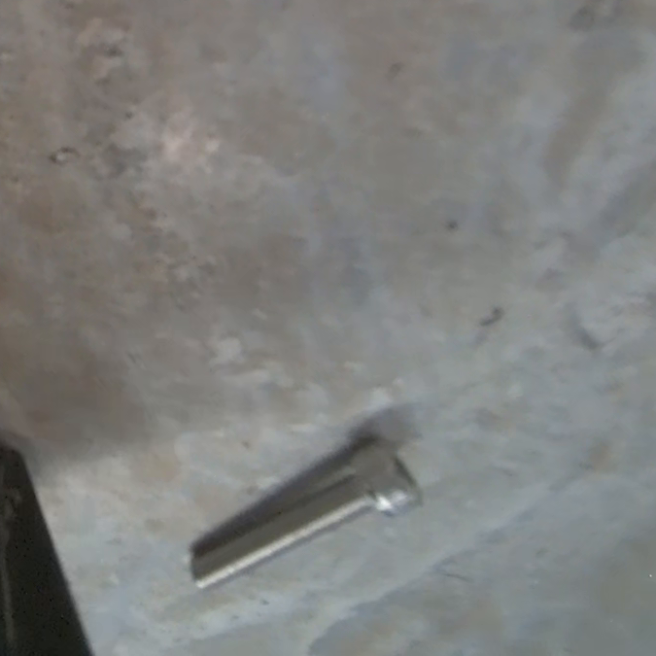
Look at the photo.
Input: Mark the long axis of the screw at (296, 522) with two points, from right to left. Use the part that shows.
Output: (405, 466) and (192, 575)
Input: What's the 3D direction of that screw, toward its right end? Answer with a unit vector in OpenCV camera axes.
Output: x=0.78, y=-0.56, z=-0.28
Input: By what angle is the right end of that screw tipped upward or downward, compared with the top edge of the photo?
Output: up by 27°
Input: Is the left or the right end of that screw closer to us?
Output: right
